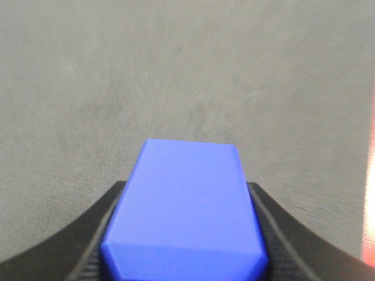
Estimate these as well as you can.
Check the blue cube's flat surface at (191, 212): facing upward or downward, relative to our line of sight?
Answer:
up
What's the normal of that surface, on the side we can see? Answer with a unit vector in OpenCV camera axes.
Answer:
[0.05, -0.90, -0.44]
